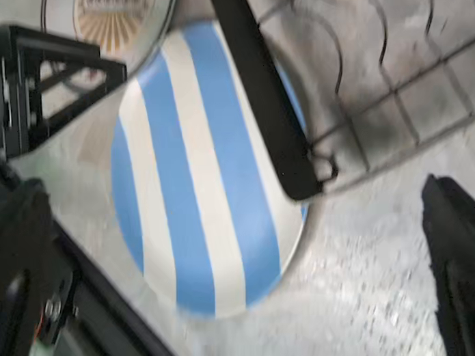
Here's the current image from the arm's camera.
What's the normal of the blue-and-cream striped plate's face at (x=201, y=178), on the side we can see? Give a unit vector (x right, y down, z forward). x=-0.56, y=0.11, z=-0.82
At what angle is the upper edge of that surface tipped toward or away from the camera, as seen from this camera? 7 deg toward
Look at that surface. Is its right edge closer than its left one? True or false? true
